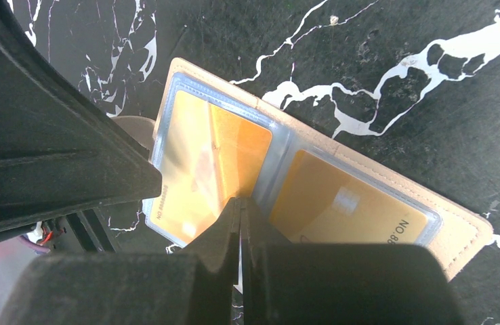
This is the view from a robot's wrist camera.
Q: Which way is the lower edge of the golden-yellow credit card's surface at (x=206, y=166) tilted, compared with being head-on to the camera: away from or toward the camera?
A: away
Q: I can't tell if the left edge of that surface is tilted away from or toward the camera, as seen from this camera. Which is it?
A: away
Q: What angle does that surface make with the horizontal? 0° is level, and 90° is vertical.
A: 4°
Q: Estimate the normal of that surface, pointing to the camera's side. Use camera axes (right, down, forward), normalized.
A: (-0.48, 0.23, -0.85)
